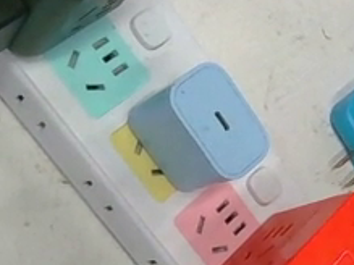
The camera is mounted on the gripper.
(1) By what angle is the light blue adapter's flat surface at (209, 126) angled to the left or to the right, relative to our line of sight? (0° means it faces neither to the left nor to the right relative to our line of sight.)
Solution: Right by 28°
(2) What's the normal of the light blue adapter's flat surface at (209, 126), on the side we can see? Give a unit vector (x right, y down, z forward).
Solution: [0.41, -0.18, -0.89]
